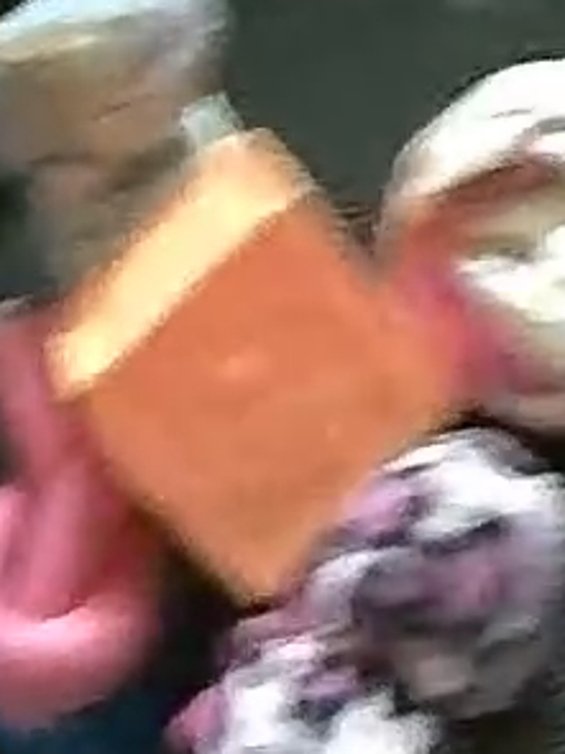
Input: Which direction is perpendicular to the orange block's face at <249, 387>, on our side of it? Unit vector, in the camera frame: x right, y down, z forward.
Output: (0.19, 0.31, -0.93)
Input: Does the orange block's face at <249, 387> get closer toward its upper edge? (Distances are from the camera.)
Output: Yes.
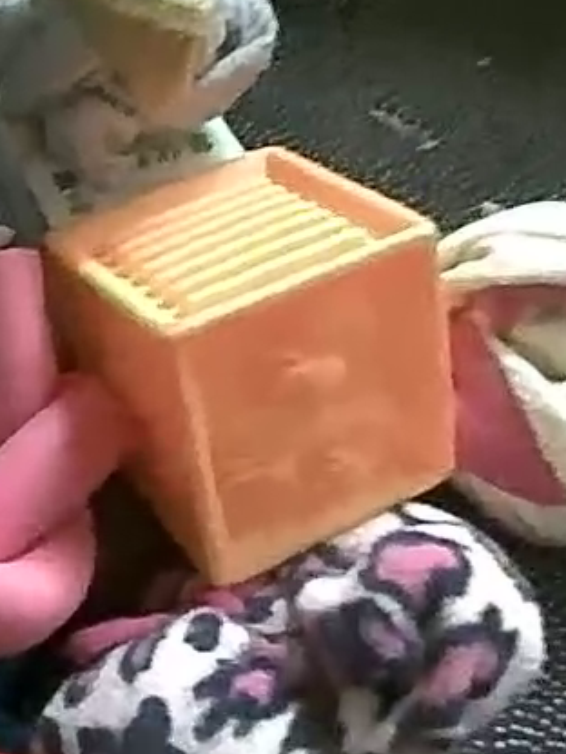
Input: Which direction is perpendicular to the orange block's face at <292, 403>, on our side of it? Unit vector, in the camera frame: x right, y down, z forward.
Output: (0.50, 0.40, -0.77)
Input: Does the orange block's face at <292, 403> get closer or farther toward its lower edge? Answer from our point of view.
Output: Farther.
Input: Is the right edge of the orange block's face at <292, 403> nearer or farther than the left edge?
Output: Farther.
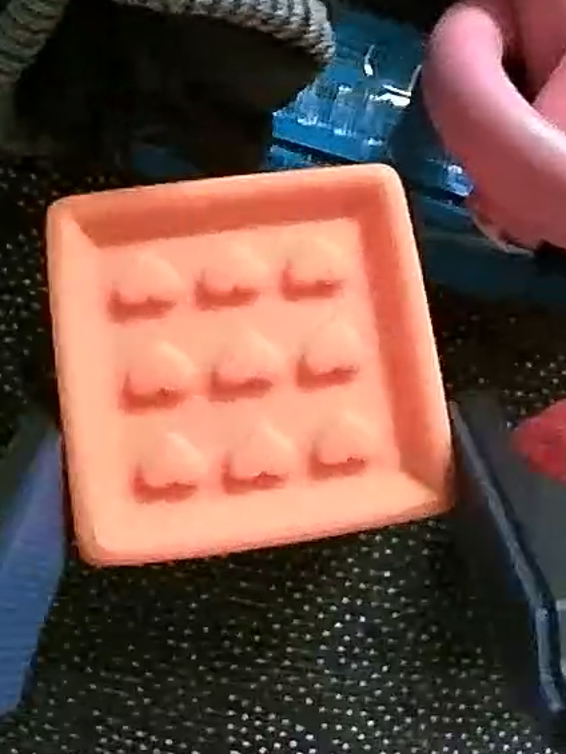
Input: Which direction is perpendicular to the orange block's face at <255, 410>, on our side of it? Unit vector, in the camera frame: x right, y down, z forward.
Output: (0.13, -0.10, -0.99)
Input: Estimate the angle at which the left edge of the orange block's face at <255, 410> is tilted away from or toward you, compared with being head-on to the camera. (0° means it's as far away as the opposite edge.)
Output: Toward me by 5°.
